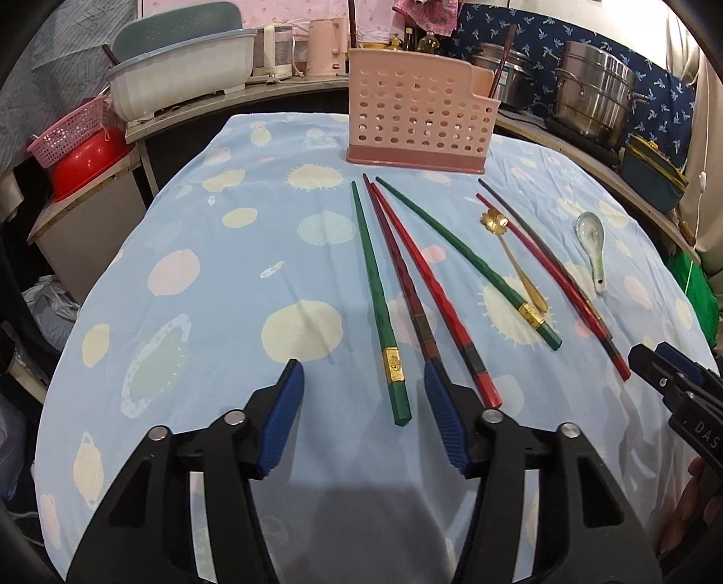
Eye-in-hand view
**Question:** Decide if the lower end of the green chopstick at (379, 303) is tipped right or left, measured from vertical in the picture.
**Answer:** Right.

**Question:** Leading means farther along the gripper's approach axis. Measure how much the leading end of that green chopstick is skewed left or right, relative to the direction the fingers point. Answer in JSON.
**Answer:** {"direction": "left", "degrees": 8}

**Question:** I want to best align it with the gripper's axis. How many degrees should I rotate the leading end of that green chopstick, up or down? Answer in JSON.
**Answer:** {"turn": "down", "degrees": 30}

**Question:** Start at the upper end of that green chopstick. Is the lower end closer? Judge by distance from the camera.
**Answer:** Yes.

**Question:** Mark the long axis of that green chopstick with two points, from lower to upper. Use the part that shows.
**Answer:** (404, 425) and (352, 181)

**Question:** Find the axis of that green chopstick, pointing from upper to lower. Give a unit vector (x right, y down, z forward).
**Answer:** (0.12, 0.72, -0.69)

